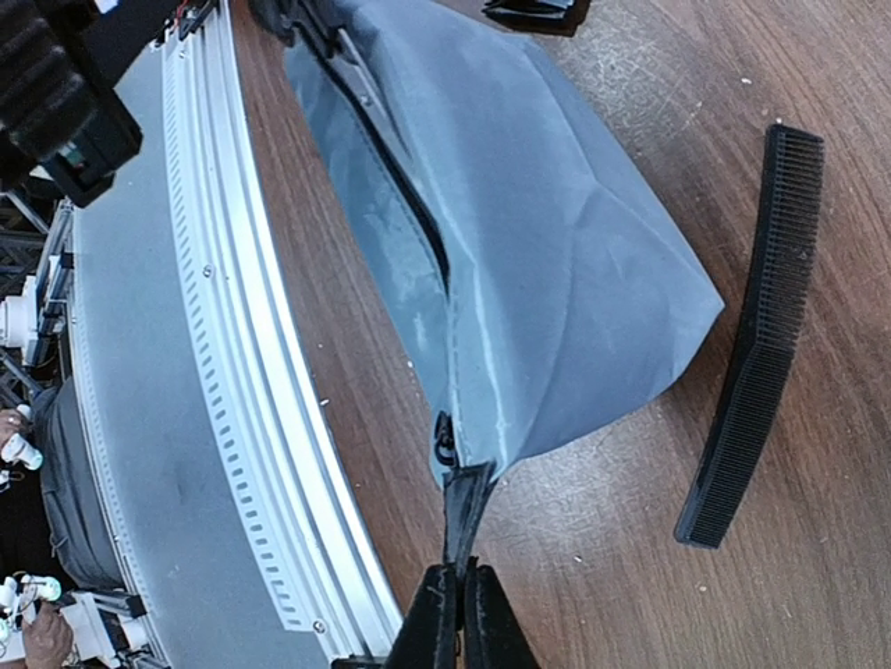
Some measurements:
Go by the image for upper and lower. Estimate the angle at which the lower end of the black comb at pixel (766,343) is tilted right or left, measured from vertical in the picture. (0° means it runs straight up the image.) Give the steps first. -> Ends: lower (695,547); upper (799,127)
Result: 14 deg left
